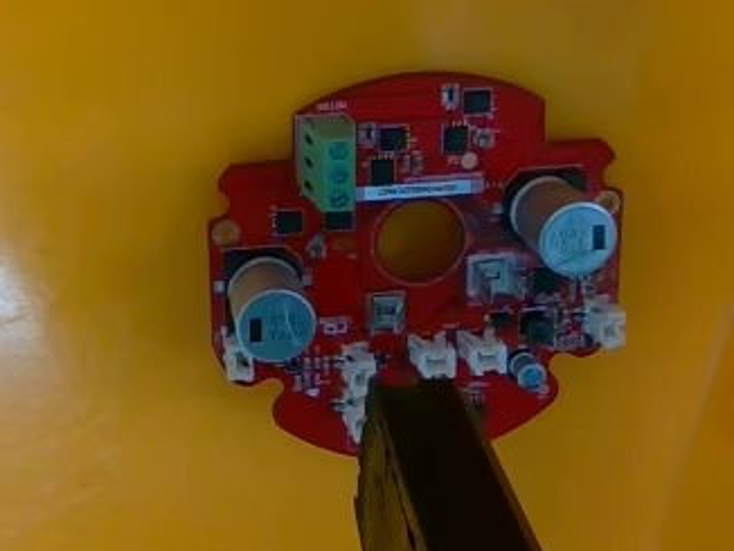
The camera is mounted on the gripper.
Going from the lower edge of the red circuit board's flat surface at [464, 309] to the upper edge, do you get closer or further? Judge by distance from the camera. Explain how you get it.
Normal (right, down, forward): x=0.25, y=0.45, z=-0.86
Result: Closer
